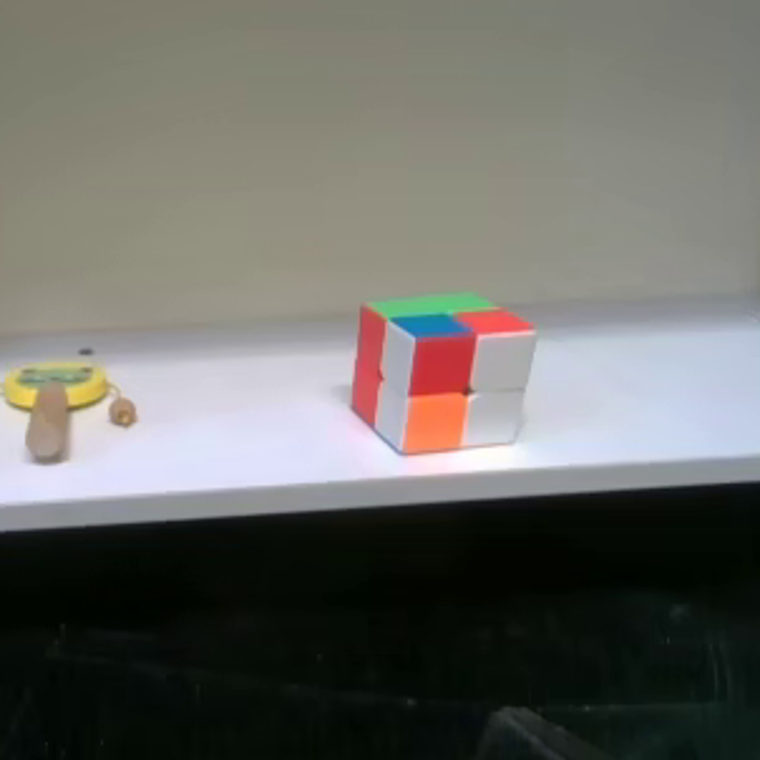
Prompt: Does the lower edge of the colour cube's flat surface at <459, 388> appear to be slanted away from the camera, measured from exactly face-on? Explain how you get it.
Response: Normal (right, down, forward): [0.41, 0.45, -0.79]
Result: yes

